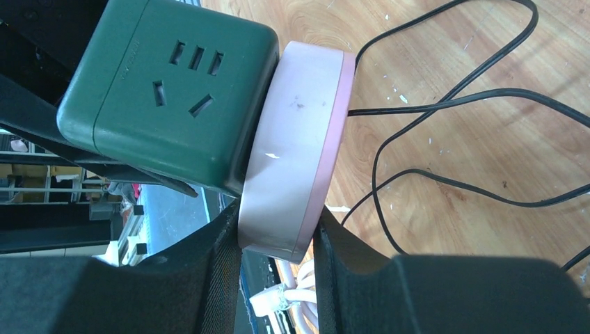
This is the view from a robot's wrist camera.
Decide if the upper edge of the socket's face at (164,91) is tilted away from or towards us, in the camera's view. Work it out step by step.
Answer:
Normal (right, down, forward): x=0.06, y=-0.16, z=-0.99
Result: Away.
